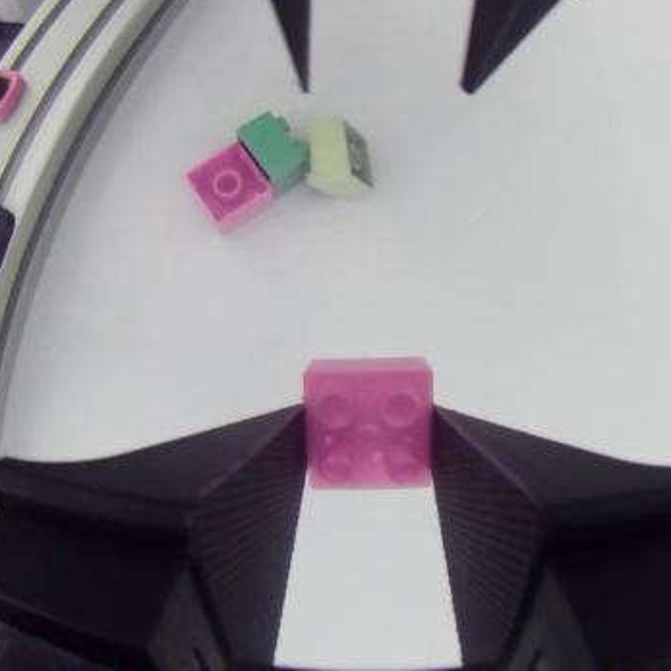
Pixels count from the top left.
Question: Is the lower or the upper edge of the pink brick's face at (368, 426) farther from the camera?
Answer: The lower edge.

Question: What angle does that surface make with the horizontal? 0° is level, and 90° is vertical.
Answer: 15°.

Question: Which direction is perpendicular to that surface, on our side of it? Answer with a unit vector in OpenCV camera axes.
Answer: x=-0.06, y=0.15, z=-0.99

